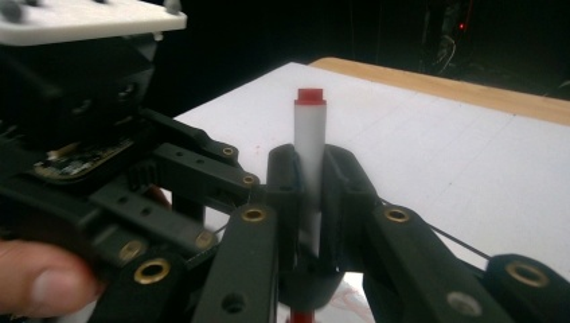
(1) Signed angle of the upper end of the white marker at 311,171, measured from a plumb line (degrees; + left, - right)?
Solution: -7
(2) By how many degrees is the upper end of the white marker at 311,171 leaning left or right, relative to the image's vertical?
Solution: 1° left
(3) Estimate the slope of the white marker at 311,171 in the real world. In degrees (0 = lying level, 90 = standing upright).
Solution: 63°
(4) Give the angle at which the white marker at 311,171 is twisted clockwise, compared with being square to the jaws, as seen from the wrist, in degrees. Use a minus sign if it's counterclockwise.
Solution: -3
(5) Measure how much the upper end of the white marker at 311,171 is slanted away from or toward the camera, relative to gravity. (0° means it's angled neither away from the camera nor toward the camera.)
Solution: 27° away from the camera
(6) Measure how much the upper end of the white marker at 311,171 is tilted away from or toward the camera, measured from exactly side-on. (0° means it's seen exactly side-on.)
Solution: 14° toward the camera
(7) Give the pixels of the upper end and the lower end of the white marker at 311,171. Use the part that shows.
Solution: 309,89 and 313,254
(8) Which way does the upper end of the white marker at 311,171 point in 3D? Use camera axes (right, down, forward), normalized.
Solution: [-0.04, -0.98, -0.19]
